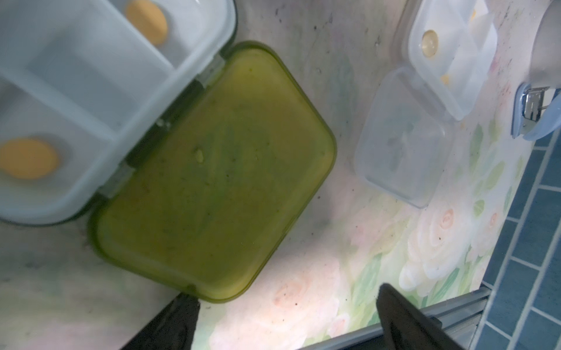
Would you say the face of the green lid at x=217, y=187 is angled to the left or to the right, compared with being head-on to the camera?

To the right

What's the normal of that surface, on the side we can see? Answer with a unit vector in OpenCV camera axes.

(0.48, 0.22, -0.85)

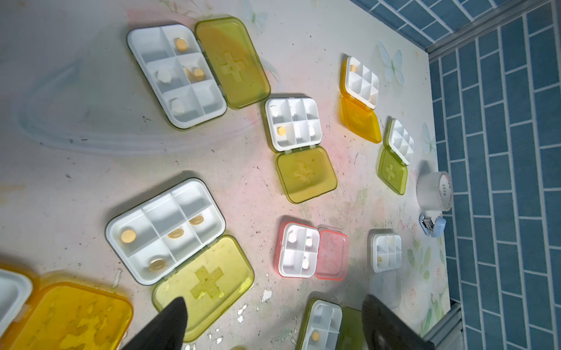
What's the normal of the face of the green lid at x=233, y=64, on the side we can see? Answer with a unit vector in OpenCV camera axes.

(0.55, -0.12, -0.83)

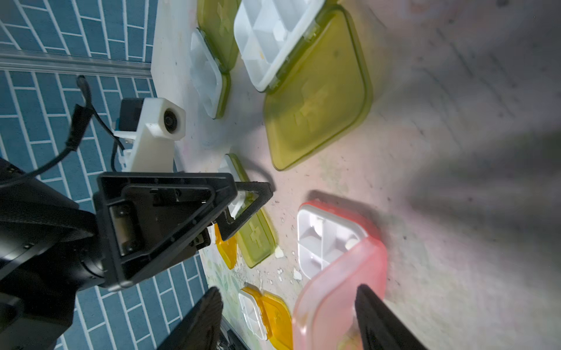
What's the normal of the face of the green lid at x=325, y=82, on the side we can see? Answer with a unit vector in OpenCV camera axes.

(-0.75, 0.20, -0.64)

